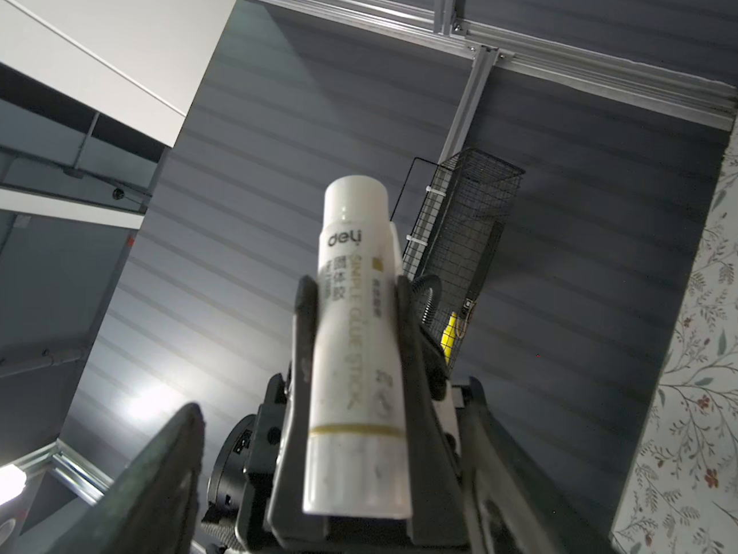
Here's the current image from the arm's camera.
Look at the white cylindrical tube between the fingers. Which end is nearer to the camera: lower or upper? Lower
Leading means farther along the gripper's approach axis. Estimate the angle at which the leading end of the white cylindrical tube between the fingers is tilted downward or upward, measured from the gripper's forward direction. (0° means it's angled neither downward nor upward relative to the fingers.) Up by 26 degrees
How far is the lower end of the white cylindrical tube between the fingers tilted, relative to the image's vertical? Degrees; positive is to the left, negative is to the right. 1
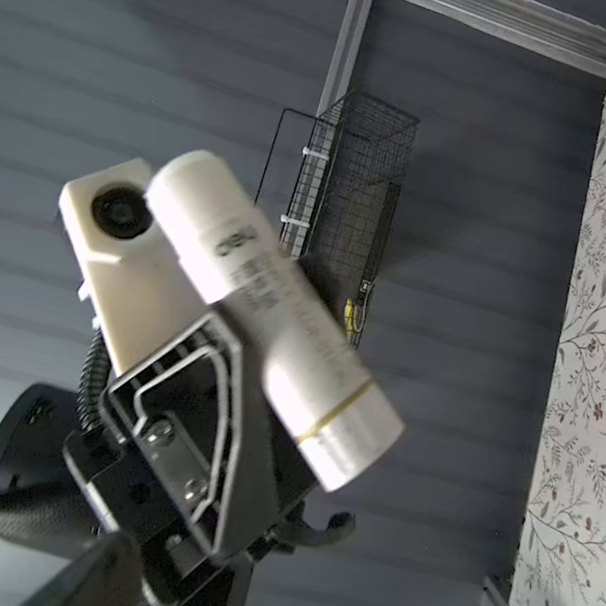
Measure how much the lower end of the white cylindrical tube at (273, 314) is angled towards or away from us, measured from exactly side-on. Towards by 7 degrees
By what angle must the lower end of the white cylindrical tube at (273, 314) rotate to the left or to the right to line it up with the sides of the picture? Turn it left by 32 degrees
